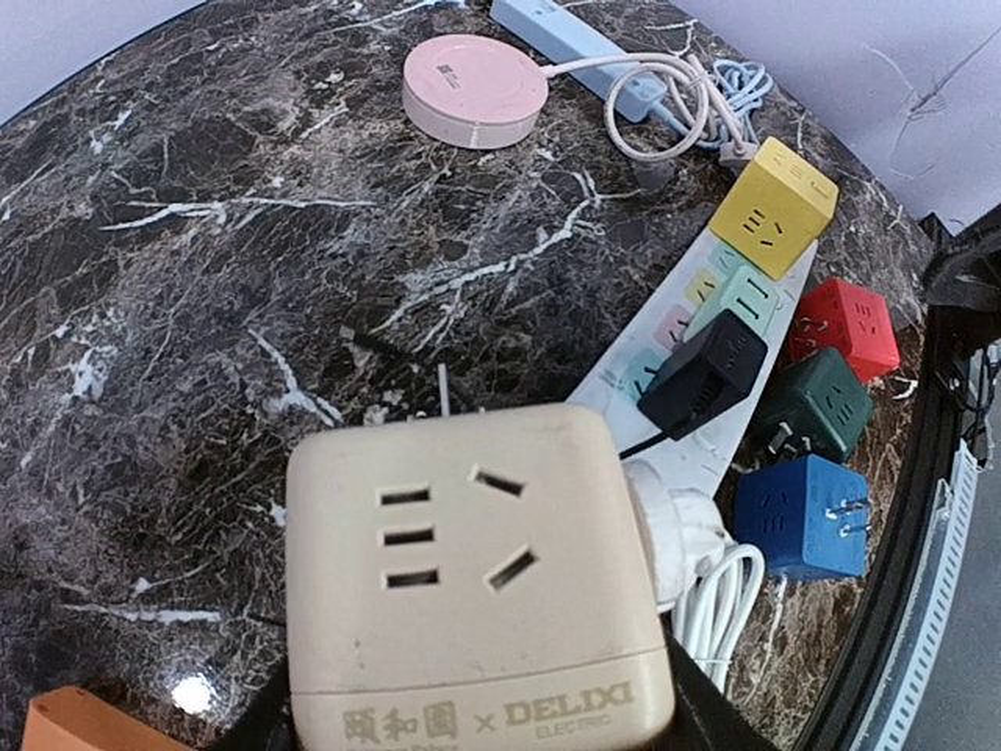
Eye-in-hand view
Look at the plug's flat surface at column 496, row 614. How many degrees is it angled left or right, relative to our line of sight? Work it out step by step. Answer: Normal (right, down, forward): [0.03, -0.55, -0.83]
Result: Right by 2 degrees
